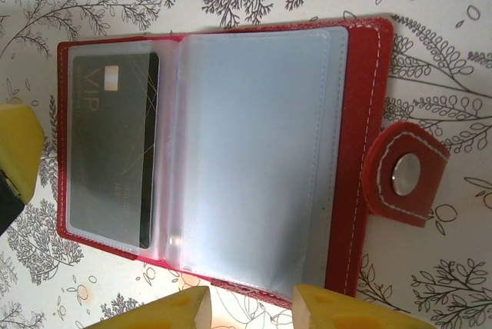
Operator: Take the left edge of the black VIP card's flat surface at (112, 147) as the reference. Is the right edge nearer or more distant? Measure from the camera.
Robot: nearer
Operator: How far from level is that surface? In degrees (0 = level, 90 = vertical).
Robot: 1°
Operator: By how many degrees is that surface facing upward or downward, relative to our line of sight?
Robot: 0°
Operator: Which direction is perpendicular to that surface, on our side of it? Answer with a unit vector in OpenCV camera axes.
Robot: x=-0.41, y=0.03, z=-0.91
